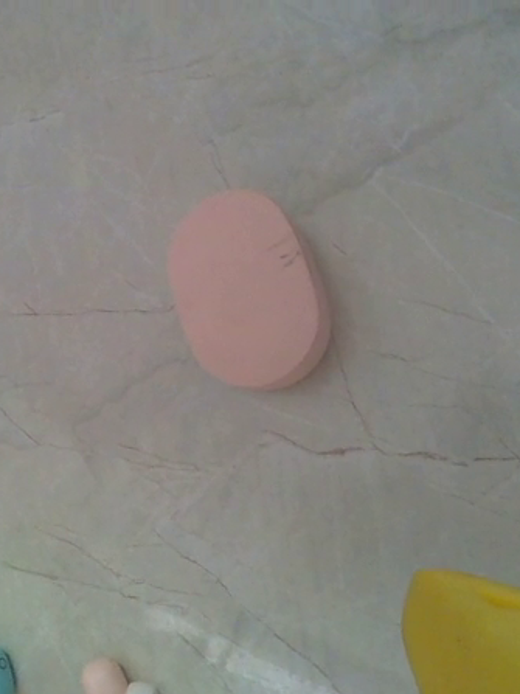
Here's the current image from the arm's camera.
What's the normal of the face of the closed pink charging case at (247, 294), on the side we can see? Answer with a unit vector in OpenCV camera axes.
[-0.33, -0.11, -0.94]
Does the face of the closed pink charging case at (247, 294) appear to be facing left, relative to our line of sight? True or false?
True
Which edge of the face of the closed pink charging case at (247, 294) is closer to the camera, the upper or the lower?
Lower
